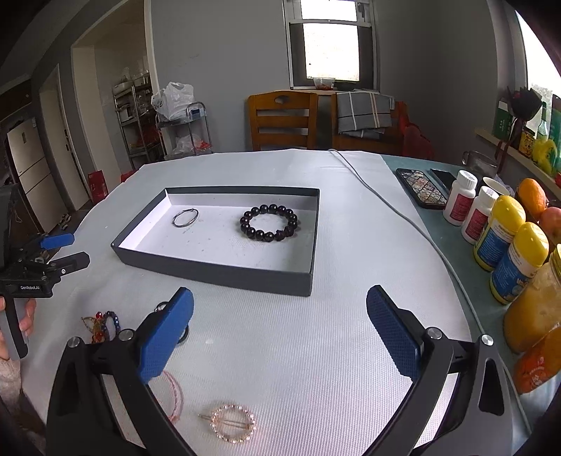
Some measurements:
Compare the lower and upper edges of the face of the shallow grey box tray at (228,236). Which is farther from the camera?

Upper.

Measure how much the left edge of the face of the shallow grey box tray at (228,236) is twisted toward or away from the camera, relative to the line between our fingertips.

Away by 4 deg.

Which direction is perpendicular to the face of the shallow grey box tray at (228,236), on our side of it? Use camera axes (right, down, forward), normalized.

[-0.06, -0.77, -0.63]

